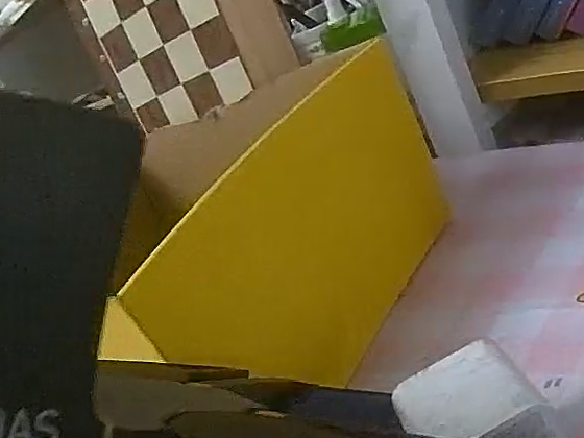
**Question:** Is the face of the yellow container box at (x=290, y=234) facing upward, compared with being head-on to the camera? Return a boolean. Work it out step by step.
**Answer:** Normal (right, down, forward): [0.73, -0.15, -0.67]
Result: true

